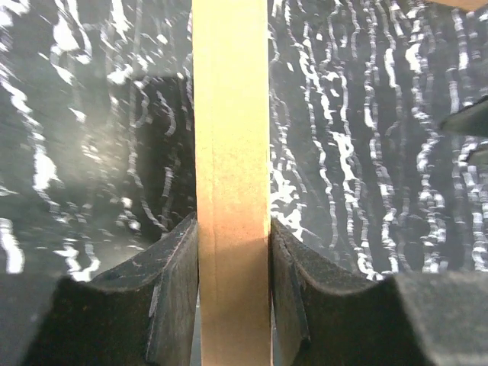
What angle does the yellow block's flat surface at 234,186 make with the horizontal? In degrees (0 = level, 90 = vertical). 26 deg
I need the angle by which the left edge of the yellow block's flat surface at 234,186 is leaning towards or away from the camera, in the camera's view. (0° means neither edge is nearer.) 2 deg away
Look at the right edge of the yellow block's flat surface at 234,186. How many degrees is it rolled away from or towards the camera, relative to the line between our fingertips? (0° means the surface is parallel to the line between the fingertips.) 0 deg
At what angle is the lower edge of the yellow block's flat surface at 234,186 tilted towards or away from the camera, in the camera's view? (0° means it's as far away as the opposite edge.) 3 deg away
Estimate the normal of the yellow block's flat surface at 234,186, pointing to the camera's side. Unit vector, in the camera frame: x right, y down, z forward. (0.00, 0.03, -1.00)
